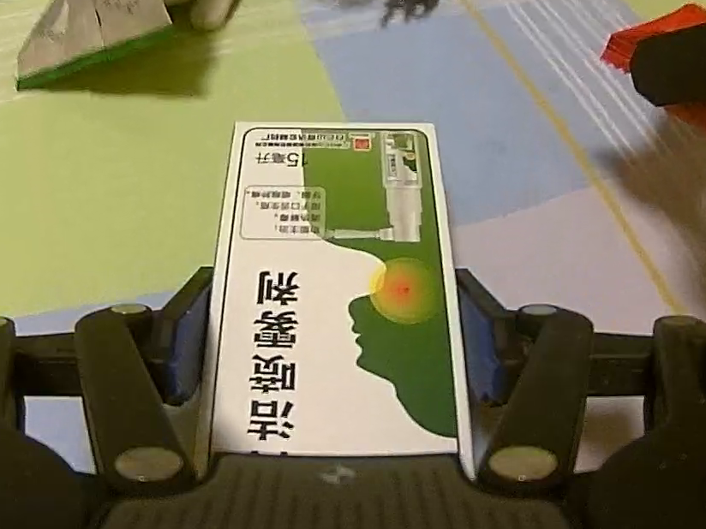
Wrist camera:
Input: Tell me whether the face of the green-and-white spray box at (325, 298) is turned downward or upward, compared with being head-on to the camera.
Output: up
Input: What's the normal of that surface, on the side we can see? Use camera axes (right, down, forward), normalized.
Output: (0.01, -0.53, -0.85)
